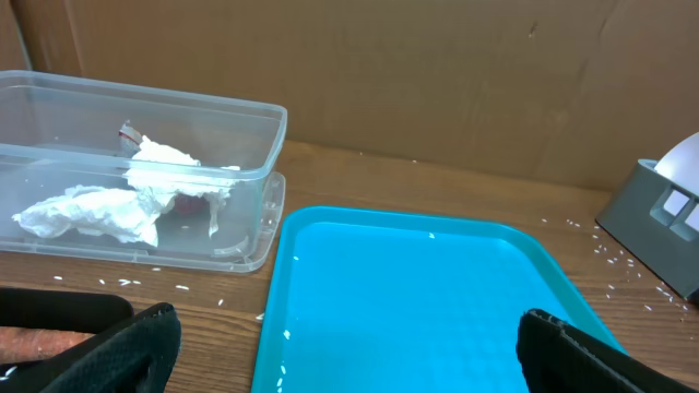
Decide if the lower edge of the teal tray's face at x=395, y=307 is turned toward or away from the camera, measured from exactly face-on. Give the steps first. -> Normal (right, down, forward): (0.15, -0.85, -0.51)
Result: Toward
